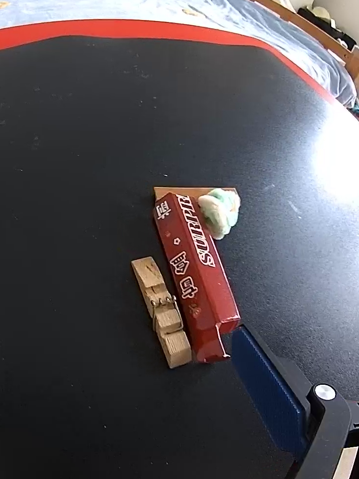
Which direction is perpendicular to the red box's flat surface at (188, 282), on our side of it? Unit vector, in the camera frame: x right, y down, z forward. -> x=-0.52, y=-0.23, z=-0.82
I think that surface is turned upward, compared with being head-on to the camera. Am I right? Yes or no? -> yes
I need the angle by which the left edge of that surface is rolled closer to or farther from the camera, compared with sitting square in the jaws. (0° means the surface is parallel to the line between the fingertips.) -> 45° farther from the camera
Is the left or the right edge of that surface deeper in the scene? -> the left edge
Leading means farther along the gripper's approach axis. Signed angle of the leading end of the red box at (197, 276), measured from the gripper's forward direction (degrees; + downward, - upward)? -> -47
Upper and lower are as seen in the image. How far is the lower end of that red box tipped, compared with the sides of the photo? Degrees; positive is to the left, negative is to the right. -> -17
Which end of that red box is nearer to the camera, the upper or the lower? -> the lower end
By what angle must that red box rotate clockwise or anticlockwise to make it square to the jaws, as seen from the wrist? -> turn it 13° clockwise
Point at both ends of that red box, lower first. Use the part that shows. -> (219, 360) and (170, 192)
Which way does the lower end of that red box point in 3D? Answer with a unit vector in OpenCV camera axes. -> x=0.27, y=0.86, z=-0.43
